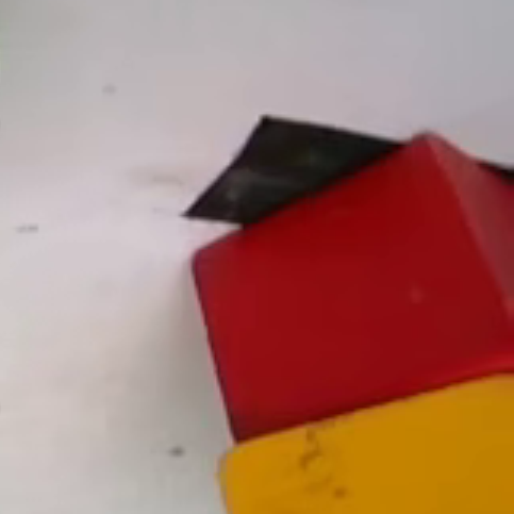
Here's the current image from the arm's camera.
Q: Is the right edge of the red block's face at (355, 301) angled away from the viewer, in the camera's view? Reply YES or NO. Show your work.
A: Normal (right, down, forward): [-0.57, -0.46, -0.68]
Result: NO
